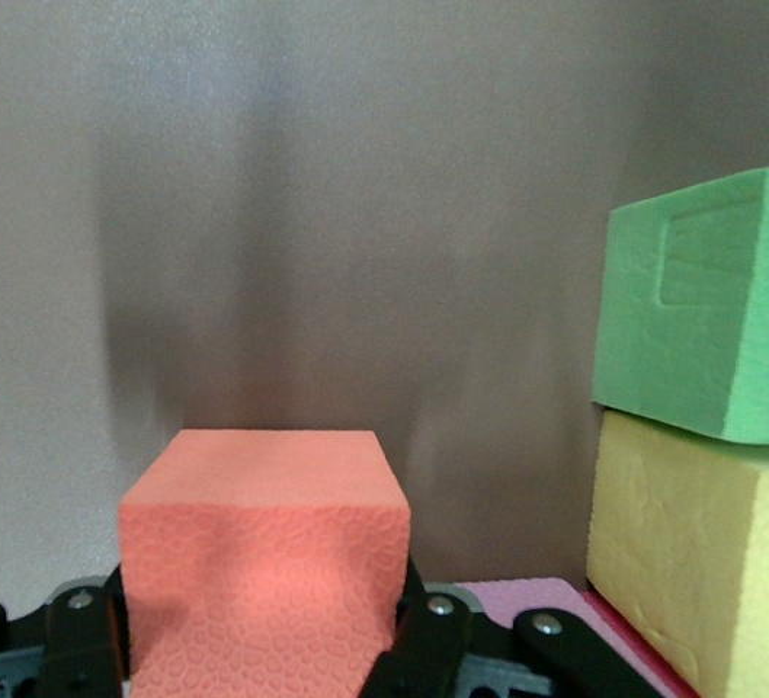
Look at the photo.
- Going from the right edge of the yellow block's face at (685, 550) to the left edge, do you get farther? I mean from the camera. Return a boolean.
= true
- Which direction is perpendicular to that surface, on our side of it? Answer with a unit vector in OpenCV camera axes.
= (-0.99, -0.03, -0.16)
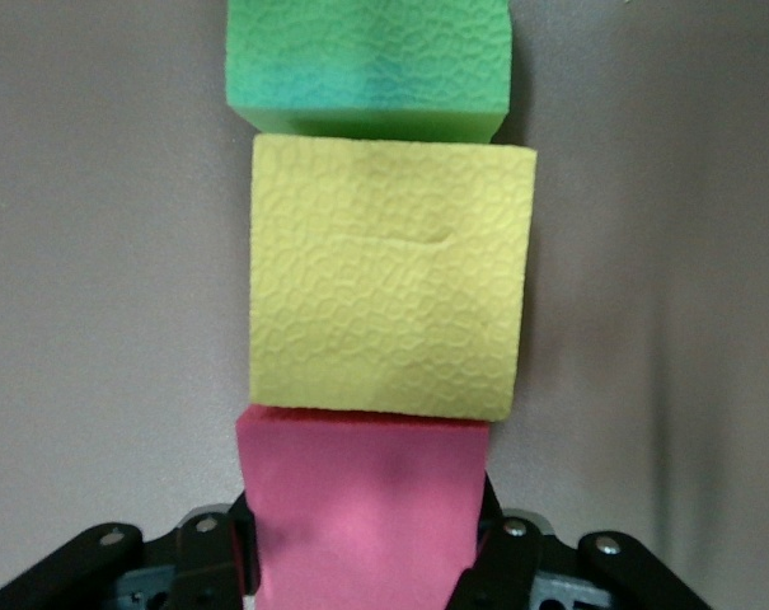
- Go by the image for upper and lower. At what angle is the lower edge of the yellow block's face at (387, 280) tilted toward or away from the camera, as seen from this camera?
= away by 5 degrees
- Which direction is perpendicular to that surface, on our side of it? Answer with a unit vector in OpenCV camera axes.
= (0.02, 0.13, -0.99)
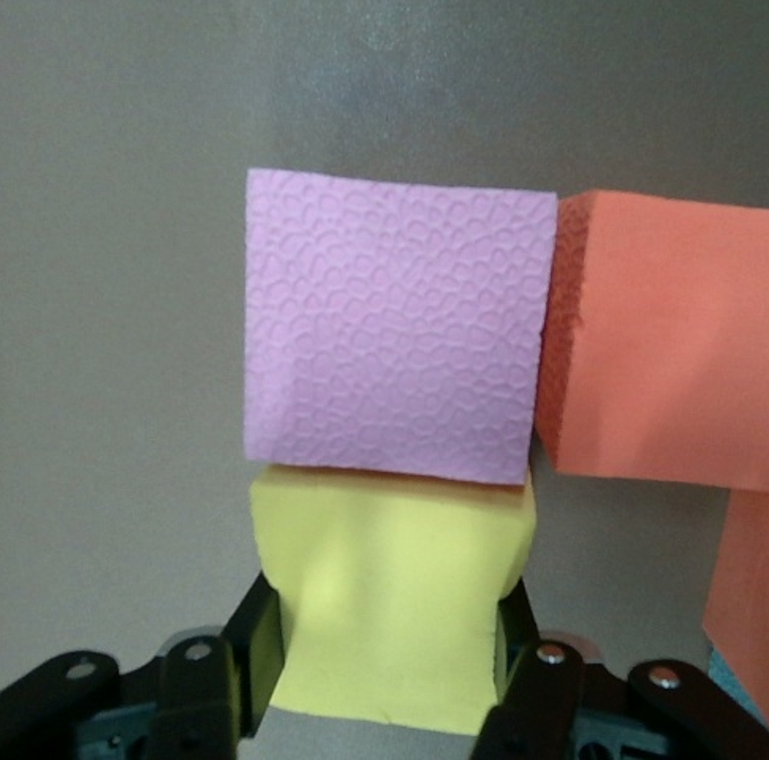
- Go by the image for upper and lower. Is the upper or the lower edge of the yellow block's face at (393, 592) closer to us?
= upper
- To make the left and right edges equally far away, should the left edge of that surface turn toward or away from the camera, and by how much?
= turn it toward the camera by 5 degrees
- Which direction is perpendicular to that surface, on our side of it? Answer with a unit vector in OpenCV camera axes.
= (-0.09, 0.24, -0.97)
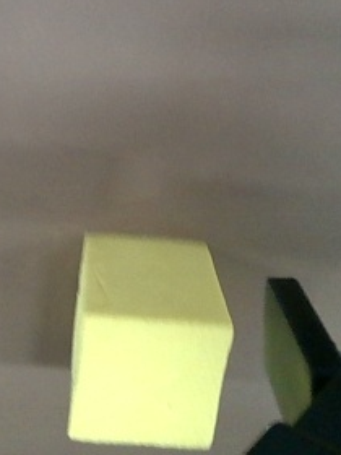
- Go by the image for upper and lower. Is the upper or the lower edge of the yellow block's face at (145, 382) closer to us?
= upper
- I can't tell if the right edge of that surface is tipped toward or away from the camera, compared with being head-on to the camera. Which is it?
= away
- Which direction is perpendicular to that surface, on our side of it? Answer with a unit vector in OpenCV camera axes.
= (0.16, 0.49, -0.86)
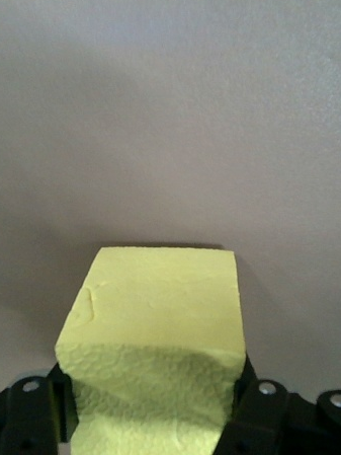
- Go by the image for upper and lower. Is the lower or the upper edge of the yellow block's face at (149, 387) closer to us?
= upper
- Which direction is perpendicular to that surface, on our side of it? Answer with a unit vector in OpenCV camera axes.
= (-0.07, 0.42, -0.91)
